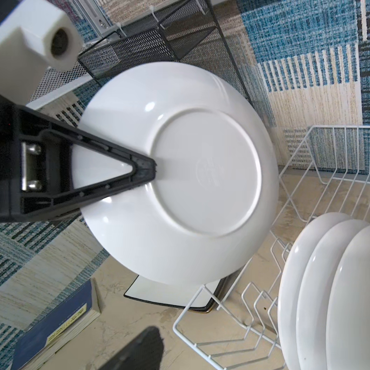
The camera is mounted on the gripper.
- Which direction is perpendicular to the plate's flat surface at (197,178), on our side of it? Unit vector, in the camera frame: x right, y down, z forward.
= [0.21, -0.08, -0.98]
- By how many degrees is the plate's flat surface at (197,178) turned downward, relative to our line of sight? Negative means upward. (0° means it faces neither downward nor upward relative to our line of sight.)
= -6
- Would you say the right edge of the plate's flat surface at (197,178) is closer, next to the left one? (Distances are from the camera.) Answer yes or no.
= no
